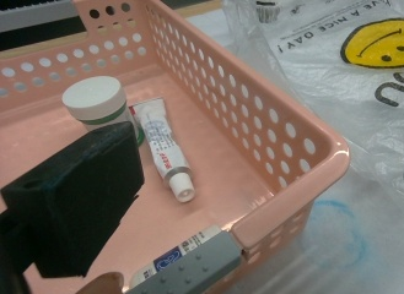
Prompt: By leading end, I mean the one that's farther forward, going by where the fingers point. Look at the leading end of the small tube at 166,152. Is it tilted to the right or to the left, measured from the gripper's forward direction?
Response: left

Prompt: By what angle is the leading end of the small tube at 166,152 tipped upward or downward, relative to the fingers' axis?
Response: 27° up

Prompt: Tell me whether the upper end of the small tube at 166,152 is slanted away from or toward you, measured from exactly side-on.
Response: away

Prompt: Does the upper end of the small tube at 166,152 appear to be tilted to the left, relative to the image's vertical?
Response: yes

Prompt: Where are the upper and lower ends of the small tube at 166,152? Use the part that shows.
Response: 144,102 and 187,201

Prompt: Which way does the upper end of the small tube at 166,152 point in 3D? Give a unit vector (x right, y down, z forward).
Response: (-0.35, -0.61, 0.72)

